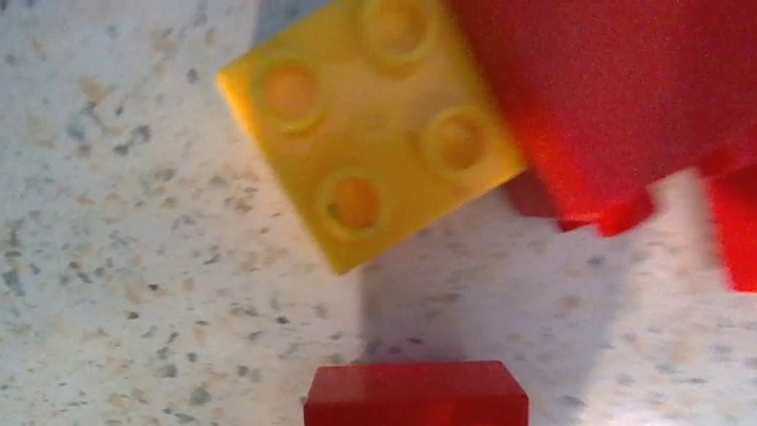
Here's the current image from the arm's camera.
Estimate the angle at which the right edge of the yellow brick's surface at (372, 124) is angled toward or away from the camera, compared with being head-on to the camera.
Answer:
0 degrees
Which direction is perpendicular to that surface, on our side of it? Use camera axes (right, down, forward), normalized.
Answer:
[0.01, 0.04, -1.00]
